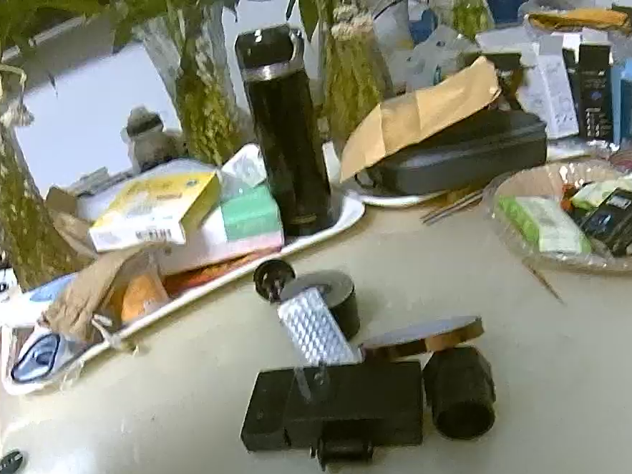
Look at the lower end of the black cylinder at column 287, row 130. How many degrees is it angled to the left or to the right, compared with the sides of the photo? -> To the right by 13 deg
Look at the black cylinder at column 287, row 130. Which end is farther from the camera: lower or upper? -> The lower end
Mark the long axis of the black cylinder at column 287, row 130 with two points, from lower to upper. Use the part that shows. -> column 311, row 234 and column 263, row 28
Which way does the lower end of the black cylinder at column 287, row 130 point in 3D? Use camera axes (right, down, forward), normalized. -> (0.19, 0.88, 0.43)
